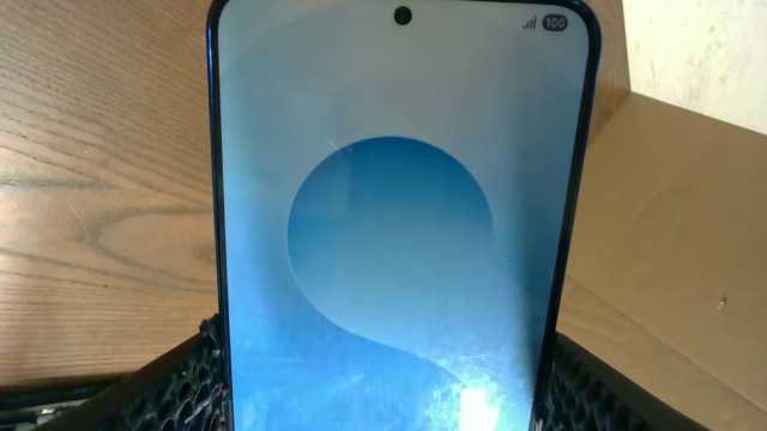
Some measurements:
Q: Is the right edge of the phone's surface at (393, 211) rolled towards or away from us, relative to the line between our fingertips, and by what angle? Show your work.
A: Normal (right, down, forward): (-0.03, 0.25, -0.97)
Line between the fingertips: (1.00, 0.01, -0.01)
Result: Towards by 1 deg
